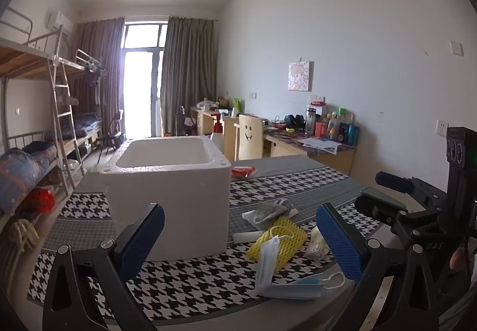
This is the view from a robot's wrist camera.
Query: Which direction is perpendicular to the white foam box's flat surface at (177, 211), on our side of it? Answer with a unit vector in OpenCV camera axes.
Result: x=0.33, y=0.36, z=-0.88
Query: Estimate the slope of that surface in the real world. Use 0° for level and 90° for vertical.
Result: 89°
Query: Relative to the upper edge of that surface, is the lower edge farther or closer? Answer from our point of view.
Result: Farther
